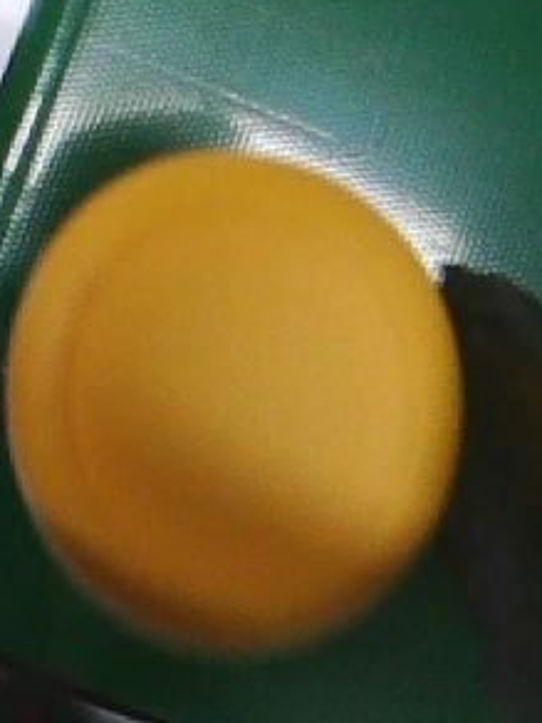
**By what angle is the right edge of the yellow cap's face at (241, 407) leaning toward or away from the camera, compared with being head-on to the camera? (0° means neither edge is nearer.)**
4 degrees away

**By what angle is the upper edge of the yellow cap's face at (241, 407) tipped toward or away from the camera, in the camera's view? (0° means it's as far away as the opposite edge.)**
3 degrees toward

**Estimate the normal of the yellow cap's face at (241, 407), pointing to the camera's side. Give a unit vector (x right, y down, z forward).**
[0.10, 0.02, -0.99]

